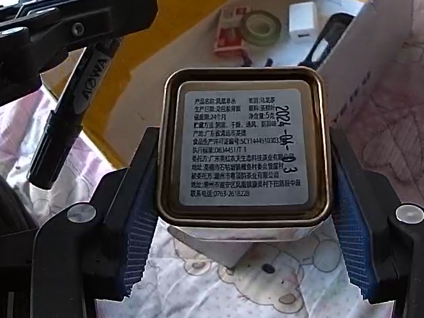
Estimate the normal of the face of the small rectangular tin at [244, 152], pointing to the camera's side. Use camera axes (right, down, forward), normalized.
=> (-0.13, -0.25, -0.96)
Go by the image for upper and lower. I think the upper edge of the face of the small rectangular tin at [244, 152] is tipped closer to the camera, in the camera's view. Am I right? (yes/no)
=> No.
